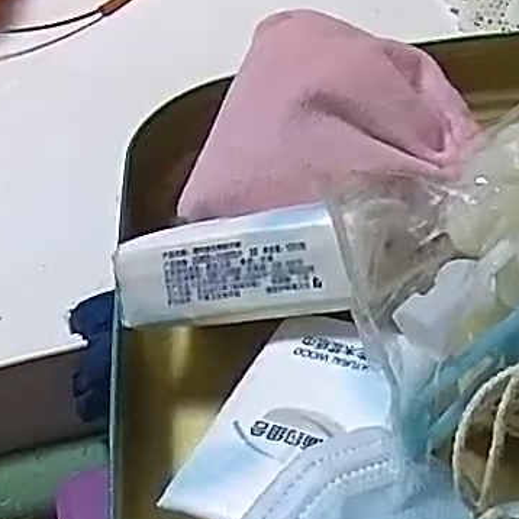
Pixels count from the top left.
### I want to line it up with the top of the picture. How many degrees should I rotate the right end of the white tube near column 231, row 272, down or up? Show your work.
Ends: right column 348, row 258; left column 113, row 290
Result: turn it down by 8 deg

